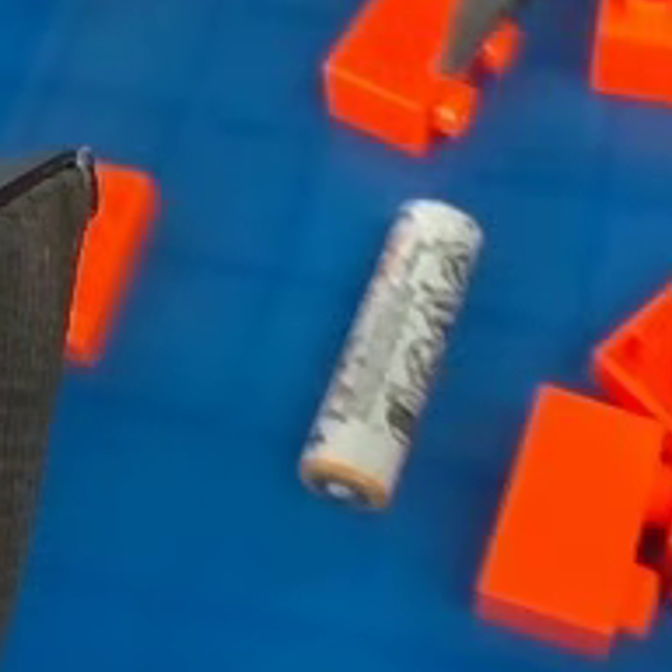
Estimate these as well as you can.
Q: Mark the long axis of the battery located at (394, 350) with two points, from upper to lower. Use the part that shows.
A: (450, 207) and (335, 499)
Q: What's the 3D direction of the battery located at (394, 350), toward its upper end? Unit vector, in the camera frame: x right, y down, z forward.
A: x=0.36, y=-0.84, z=0.41
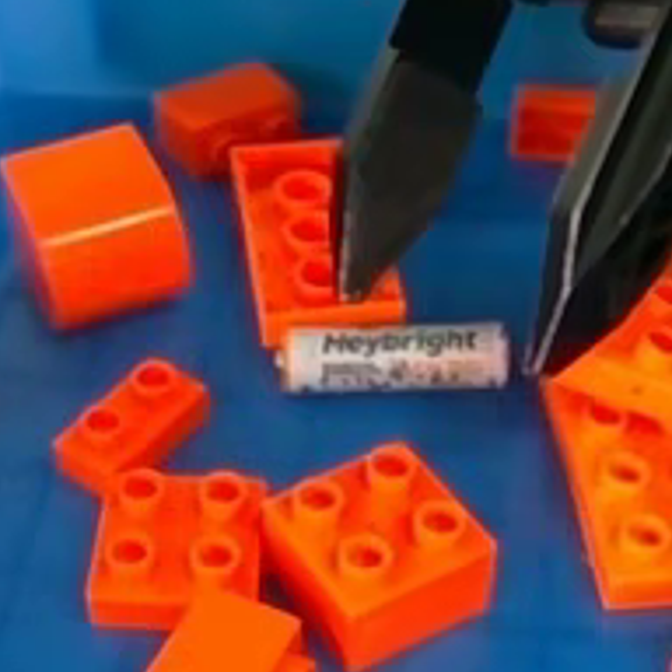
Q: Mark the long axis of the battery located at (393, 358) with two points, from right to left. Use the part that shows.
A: (509, 353) and (278, 363)
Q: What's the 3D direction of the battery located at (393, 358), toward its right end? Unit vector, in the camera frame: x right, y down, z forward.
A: x=1.00, y=-0.04, z=0.03
